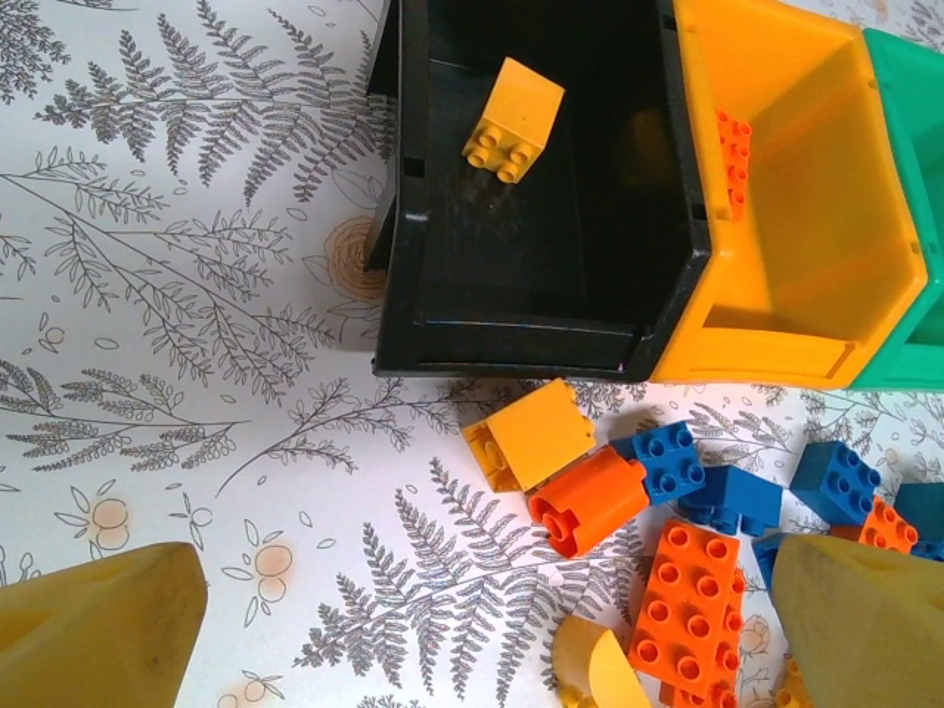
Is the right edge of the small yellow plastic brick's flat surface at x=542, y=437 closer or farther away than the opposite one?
Farther away
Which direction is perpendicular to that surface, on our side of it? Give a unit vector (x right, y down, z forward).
(0.33, -0.25, -0.91)
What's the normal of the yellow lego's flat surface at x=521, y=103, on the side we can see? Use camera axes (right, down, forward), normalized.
(0.31, -0.24, -0.92)
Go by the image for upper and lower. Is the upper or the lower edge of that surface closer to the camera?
Lower
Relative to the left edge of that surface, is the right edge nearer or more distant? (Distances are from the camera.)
More distant
